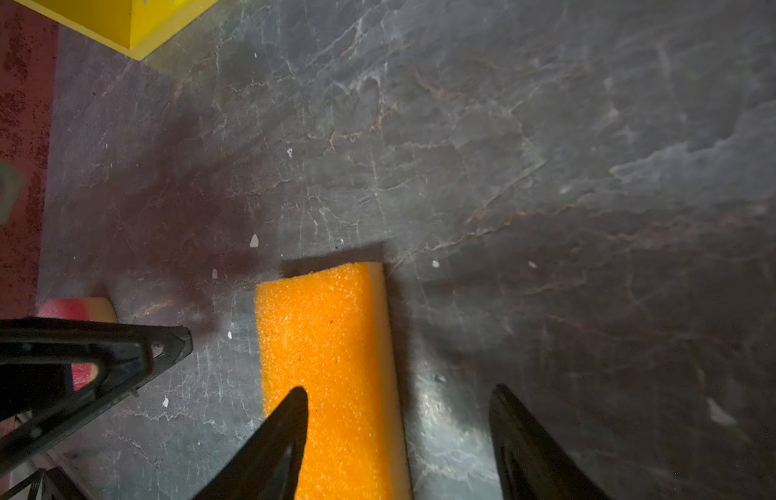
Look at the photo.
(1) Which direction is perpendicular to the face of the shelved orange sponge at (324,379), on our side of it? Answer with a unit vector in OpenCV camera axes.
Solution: x=-0.51, y=-0.05, z=-0.86
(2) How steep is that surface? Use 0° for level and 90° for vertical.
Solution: 1 deg
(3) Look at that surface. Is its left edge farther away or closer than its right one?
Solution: farther away
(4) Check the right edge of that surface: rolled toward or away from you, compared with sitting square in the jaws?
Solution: toward
